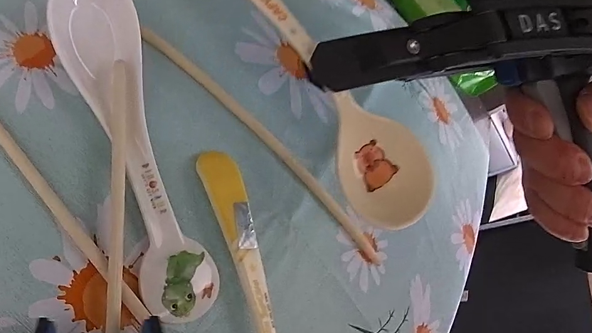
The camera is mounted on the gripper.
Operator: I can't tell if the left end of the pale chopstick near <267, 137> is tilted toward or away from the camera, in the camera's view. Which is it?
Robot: Toward.
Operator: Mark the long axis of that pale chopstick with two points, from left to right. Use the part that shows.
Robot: <140, 29> and <377, 261>
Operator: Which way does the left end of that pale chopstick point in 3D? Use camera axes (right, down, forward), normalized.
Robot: [-0.68, -0.68, -0.27]
